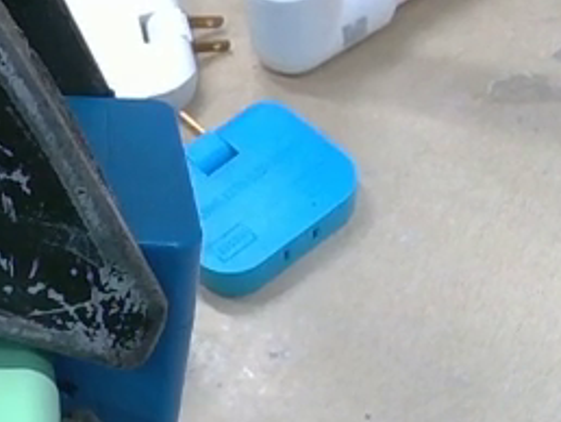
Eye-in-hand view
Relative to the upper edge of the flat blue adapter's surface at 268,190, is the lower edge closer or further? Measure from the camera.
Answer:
Closer.
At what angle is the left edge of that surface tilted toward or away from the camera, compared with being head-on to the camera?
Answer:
Away by 3 degrees.
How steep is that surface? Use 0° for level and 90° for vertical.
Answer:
0 degrees.
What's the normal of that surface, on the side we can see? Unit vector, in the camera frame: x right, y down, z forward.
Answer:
[-0.03, -0.55, -0.83]
